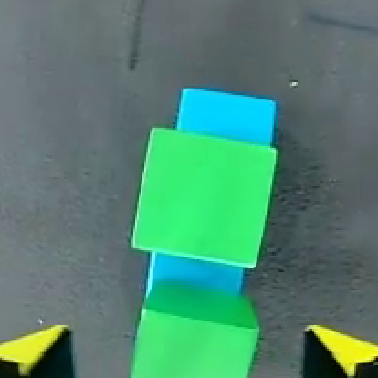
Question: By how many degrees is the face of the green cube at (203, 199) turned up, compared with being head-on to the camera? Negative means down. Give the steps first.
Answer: Normal (right, down, forward): x=-0.07, y=0.05, z=-1.00
Result: -5

